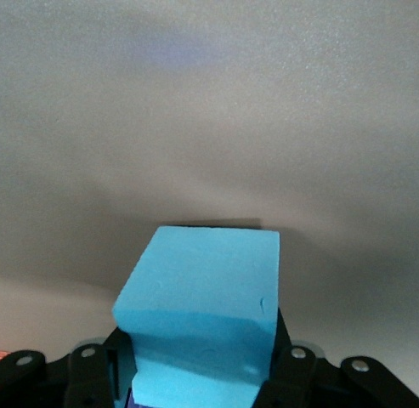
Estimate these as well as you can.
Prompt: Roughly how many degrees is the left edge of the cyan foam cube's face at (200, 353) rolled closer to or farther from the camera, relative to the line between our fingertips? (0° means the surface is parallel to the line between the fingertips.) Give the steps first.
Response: Normal (right, down, forward): [-0.16, 0.38, -0.91]
Line between the fingertips: [1.00, -0.02, -0.05]
Result: 7° farther

